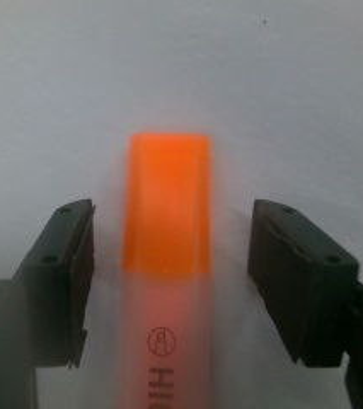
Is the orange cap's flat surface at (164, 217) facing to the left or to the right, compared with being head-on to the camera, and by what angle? 3 deg to the left
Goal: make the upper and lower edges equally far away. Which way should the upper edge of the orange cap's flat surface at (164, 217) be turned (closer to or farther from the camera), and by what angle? Turn it 11 deg closer to the camera
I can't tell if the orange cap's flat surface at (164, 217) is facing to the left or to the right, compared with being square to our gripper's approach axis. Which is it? To the left
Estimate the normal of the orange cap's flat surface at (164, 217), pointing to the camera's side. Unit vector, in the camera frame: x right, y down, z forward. (-0.01, -0.23, -0.97)
